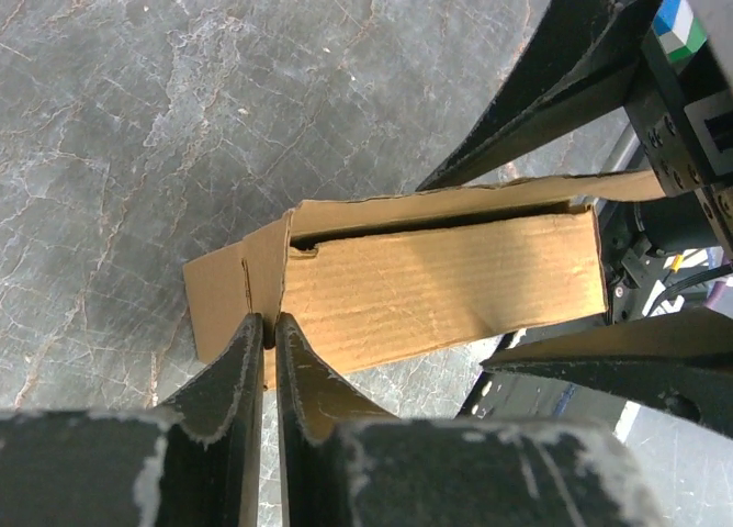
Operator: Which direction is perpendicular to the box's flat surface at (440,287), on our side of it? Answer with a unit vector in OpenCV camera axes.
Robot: x=0.51, y=-0.07, z=-0.85
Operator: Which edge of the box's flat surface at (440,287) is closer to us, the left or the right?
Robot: The left edge.
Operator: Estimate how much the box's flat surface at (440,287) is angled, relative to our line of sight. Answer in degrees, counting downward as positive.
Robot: -2
